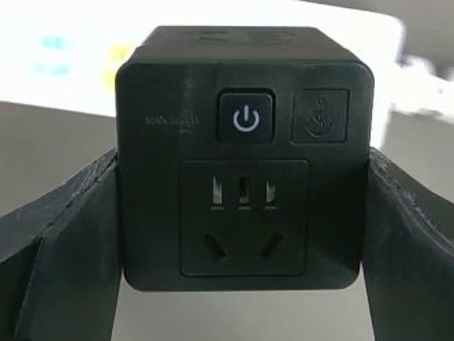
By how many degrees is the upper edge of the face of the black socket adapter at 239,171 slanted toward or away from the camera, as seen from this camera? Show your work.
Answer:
Normal (right, down, forward): x=0.01, y=0.30, z=-0.95
Result: toward by 18 deg
